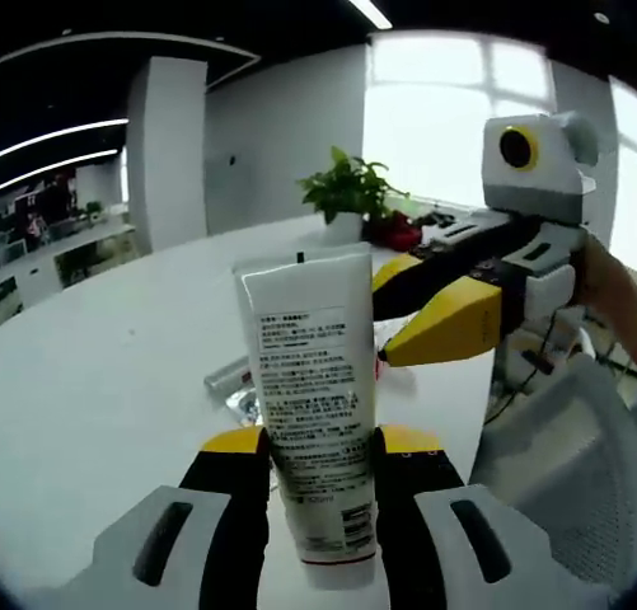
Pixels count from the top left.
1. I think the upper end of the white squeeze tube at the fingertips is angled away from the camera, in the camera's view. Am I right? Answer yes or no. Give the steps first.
Ends: upper <296, 251>; lower <344, 588>
Axis, lower to upper (right, down, forward): x=-0.13, y=-0.99, z=-0.08
Result: no
